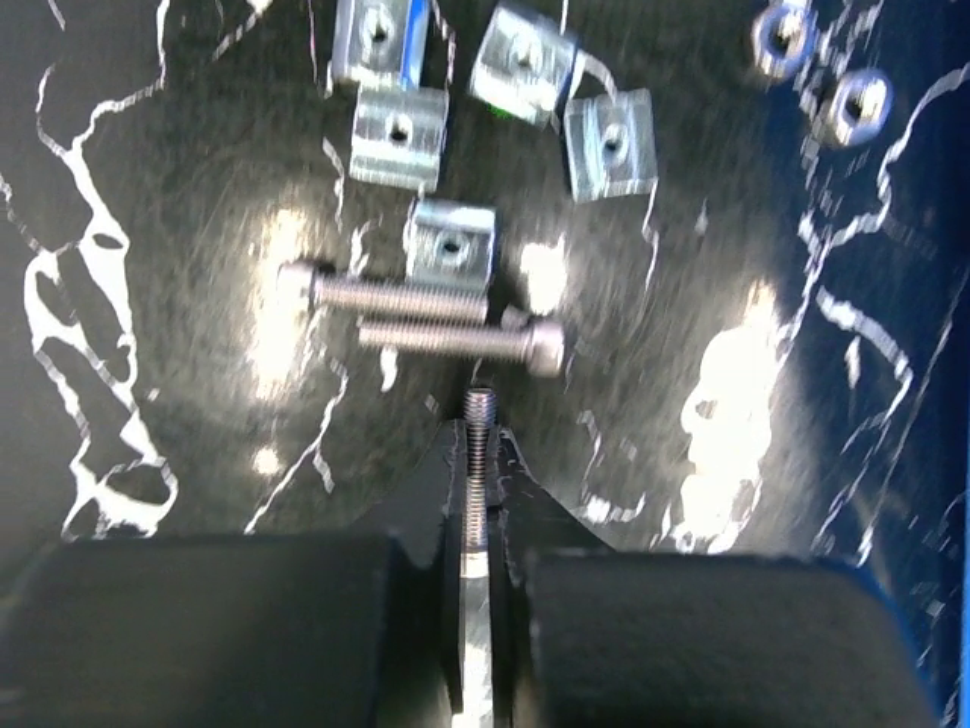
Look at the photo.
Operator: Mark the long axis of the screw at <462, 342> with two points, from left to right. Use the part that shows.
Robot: <359, 333> and <564, 350>
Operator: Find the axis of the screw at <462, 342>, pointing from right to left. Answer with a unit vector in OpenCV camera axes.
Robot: x=-1.00, y=-0.08, z=-0.05
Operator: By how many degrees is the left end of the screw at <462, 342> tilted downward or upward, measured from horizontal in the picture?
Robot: 5° upward
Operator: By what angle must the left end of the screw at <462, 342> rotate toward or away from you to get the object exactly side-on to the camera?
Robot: Turn it 1° away from me
